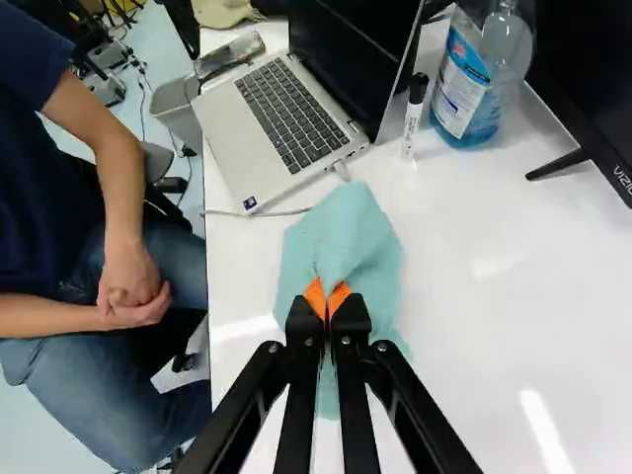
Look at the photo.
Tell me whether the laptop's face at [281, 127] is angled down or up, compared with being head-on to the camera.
up
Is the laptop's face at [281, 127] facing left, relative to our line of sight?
yes
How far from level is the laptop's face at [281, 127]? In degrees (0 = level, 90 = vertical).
1 deg
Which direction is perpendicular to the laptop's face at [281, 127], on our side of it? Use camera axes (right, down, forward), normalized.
[-0.20, -0.38, -0.90]
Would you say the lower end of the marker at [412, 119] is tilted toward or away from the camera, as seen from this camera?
away
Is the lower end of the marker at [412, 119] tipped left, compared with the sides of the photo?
yes
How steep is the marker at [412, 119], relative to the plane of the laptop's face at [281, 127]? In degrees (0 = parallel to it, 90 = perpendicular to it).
88 deg
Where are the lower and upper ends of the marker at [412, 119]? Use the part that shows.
[404, 159] and [420, 73]
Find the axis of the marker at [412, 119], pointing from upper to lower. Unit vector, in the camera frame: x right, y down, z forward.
[0.21, 0.41, 0.89]
